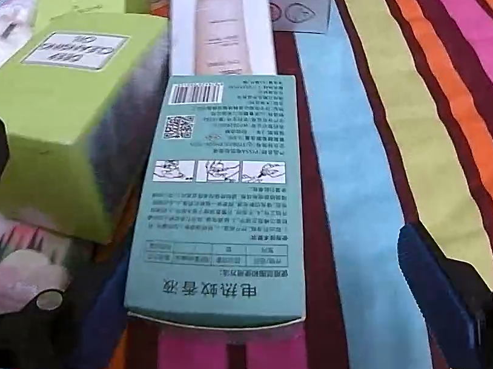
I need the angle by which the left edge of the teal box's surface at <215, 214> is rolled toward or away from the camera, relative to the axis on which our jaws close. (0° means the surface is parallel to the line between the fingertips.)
toward by 2 degrees

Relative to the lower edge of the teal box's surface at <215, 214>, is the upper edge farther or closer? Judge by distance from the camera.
farther

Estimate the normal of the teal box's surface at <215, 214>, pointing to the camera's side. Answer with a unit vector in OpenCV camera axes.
x=-0.04, y=-0.53, z=-0.85

